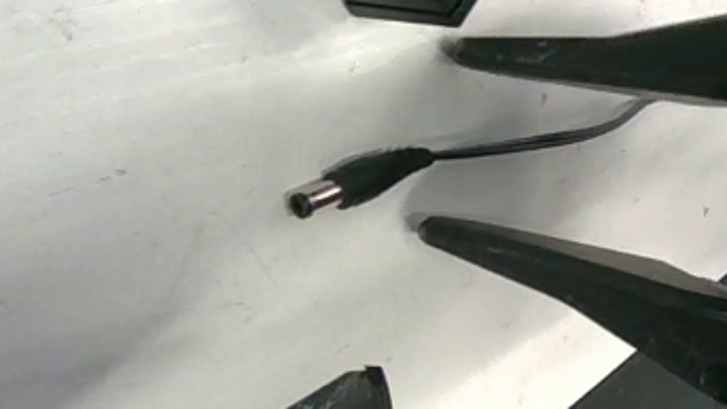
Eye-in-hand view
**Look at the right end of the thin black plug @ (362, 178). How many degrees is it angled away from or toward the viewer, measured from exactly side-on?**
40 degrees away

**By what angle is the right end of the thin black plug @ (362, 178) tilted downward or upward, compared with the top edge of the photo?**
21 degrees up

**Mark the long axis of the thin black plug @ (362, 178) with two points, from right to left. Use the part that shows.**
(433, 151) and (288, 207)

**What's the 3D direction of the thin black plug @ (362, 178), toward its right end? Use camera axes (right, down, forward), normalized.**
[0.71, -0.31, 0.63]

